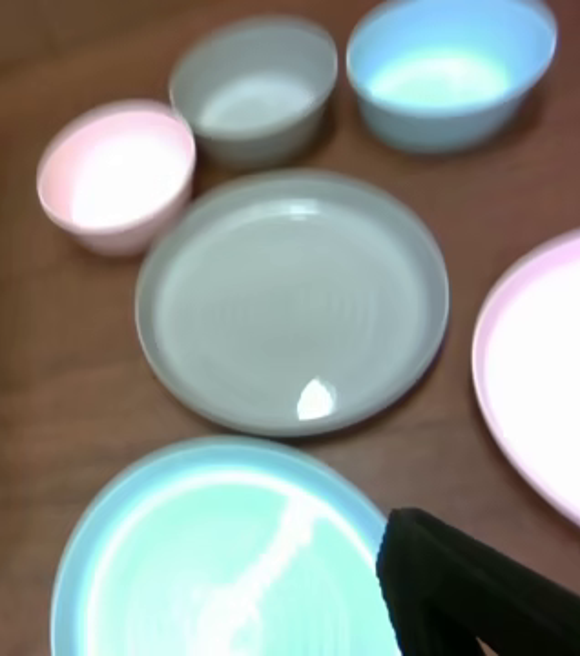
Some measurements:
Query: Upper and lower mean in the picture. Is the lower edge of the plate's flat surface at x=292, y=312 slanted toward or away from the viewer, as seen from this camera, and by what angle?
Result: 30 degrees toward
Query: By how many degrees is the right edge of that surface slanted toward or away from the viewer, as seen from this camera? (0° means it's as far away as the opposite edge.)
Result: 2 degrees toward
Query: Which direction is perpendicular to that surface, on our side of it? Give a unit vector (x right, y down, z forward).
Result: [-0.04, -0.48, -0.88]
